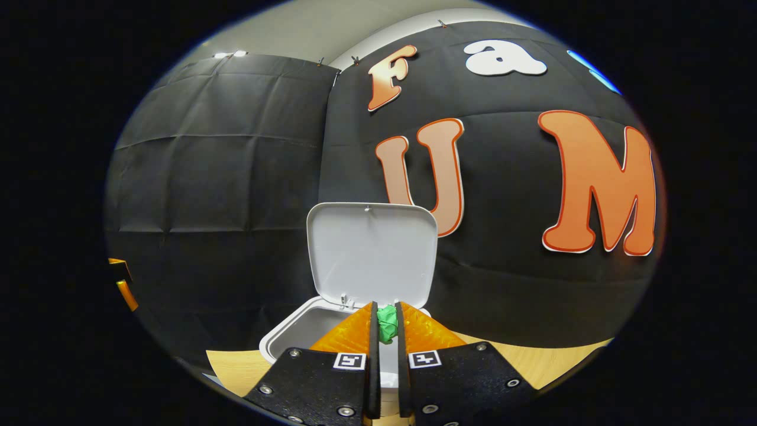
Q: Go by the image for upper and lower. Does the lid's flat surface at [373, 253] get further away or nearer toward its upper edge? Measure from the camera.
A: nearer
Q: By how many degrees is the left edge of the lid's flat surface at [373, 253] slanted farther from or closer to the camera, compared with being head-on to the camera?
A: 11° farther from the camera
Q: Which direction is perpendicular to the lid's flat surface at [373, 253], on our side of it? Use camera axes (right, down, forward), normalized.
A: (-0.16, 0.15, -0.98)
